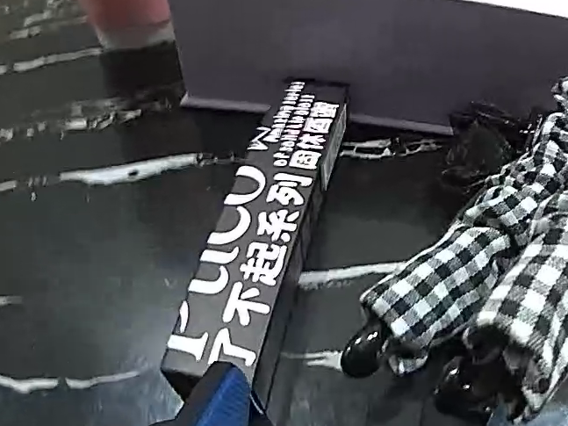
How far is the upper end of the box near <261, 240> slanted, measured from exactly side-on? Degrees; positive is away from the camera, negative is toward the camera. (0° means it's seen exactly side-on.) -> 37
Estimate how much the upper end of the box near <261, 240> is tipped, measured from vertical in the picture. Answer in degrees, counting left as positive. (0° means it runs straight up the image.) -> -20
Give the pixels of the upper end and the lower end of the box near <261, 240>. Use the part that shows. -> <325, 79> and <206, 404>
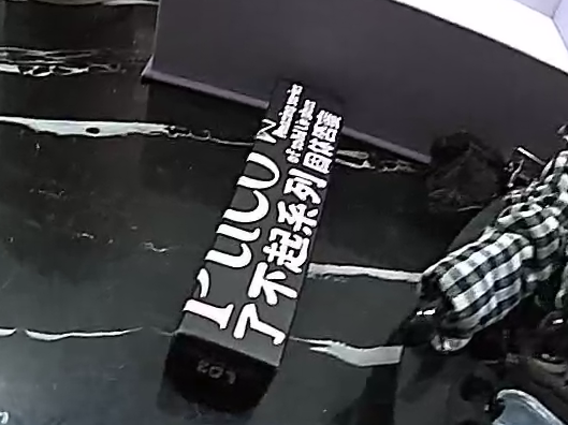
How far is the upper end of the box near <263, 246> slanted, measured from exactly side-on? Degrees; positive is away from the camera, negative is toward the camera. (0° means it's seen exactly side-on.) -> 47
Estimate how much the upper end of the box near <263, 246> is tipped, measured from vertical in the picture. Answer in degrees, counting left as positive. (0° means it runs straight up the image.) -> -18
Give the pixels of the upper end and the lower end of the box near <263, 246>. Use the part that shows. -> <312, 87> and <208, 403>
